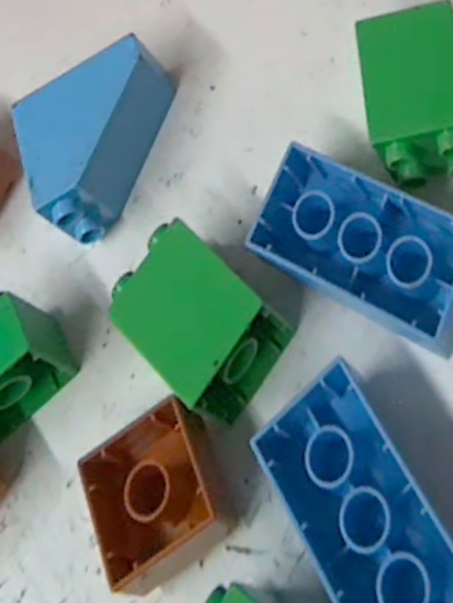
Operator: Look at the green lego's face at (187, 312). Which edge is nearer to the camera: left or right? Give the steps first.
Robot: Normal (right, down, forward): (-0.36, -0.25, -0.90)
Result: Right.
